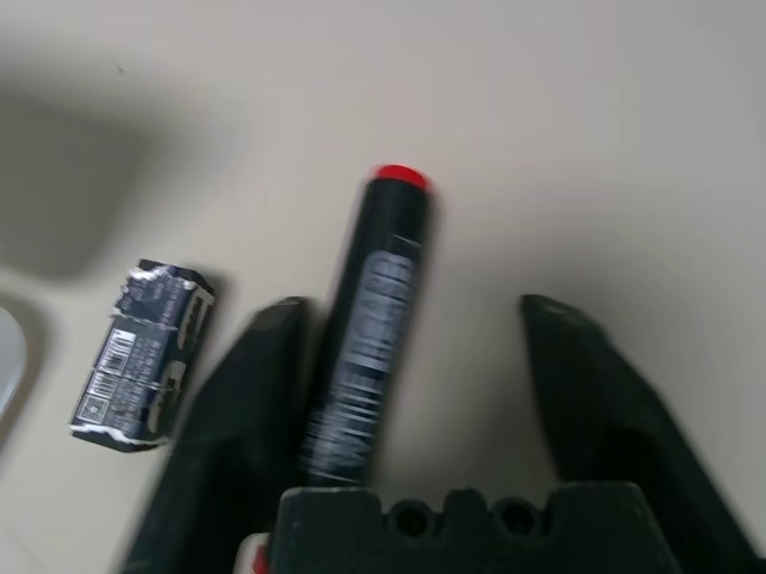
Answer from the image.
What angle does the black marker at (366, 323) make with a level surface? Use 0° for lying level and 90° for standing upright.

4°

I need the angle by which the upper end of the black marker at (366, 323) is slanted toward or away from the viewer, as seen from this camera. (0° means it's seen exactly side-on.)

Away by 15°

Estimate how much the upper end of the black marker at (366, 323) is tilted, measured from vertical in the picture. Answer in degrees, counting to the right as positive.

15

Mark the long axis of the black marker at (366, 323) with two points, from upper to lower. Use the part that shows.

(407, 167) and (323, 488)

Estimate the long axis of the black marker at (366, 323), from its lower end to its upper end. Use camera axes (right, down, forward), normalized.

[0.24, -0.92, 0.31]

